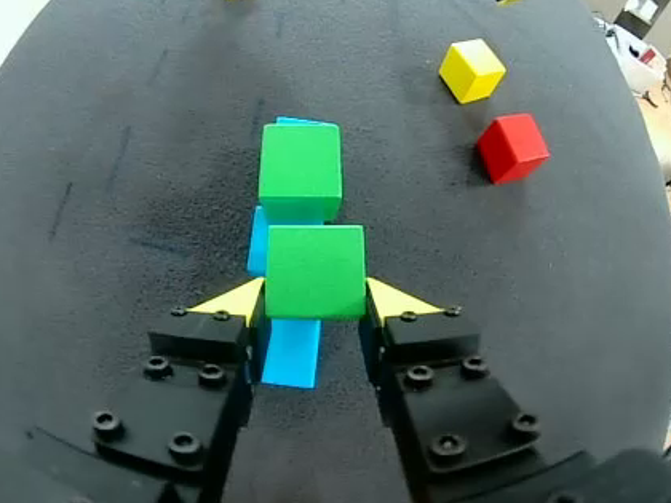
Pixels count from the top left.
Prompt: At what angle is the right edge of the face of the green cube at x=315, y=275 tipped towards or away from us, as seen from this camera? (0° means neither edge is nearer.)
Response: 0°

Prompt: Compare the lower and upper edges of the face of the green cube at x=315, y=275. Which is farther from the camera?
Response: Upper

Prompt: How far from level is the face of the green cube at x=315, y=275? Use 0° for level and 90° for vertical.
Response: 2°

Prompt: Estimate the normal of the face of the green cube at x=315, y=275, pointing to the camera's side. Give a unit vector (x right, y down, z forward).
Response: (0.05, -0.22, -0.97)

